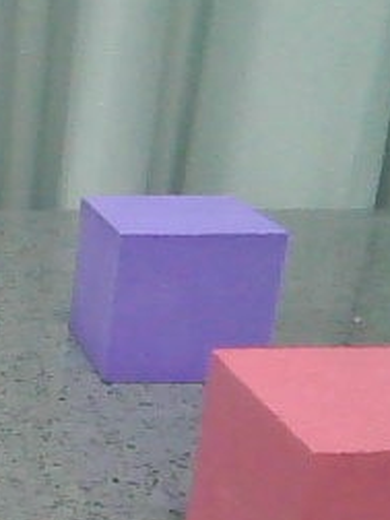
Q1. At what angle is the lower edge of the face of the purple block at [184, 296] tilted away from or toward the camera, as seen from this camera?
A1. away from the camera by 20°

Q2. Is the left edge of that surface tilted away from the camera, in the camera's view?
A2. no

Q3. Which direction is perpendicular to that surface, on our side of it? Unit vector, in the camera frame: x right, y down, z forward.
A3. [0.30, 0.30, -0.91]

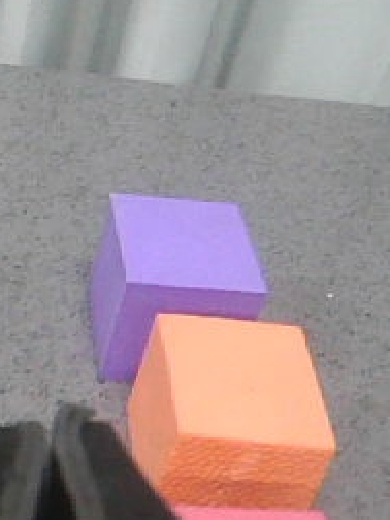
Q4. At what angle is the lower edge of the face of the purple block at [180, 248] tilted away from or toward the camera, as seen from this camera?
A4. toward the camera by 51°

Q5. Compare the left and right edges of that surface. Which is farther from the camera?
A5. the right edge

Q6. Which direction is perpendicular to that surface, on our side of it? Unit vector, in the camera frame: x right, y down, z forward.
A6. [0.24, -0.75, -0.62]

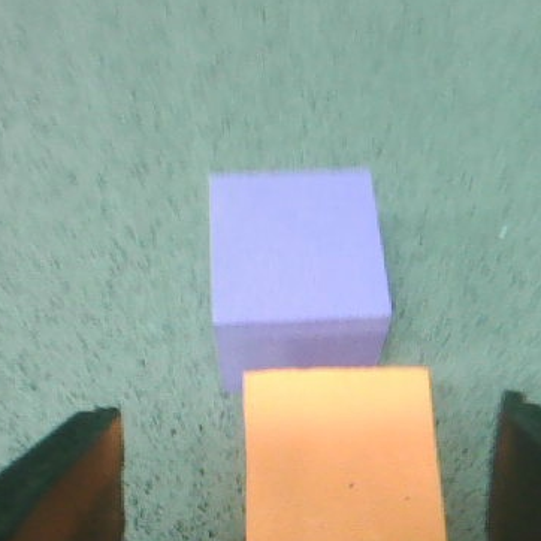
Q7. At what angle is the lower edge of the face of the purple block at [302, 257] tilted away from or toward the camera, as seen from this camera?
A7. toward the camera by 30°

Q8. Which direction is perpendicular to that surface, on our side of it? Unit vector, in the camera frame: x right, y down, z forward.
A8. [-0.02, -0.49, -0.87]

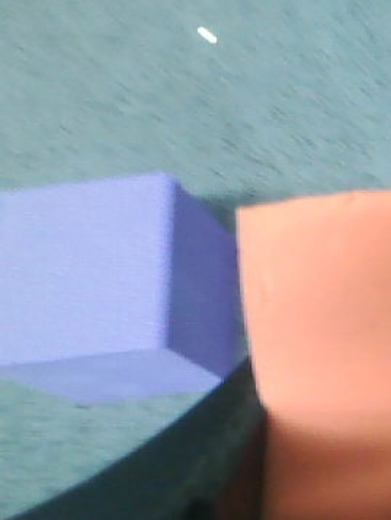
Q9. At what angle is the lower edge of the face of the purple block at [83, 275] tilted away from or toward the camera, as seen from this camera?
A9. toward the camera by 22°

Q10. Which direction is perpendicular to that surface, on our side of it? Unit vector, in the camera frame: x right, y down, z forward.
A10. [-0.42, -0.34, -0.84]

